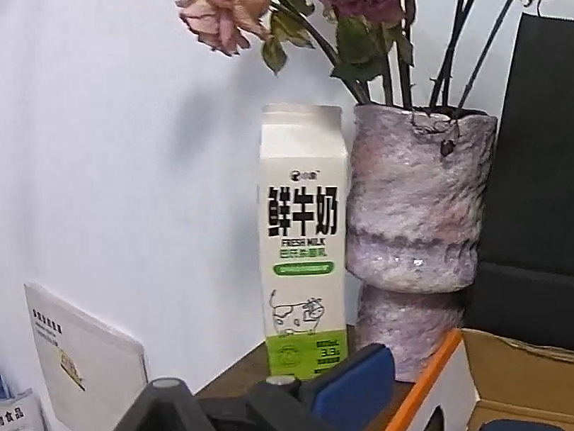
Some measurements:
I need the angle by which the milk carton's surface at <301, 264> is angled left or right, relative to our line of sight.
6° right
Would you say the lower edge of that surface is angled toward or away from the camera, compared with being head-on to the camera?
away
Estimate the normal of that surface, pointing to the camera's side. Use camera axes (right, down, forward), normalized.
(0.07, 0.23, -0.97)
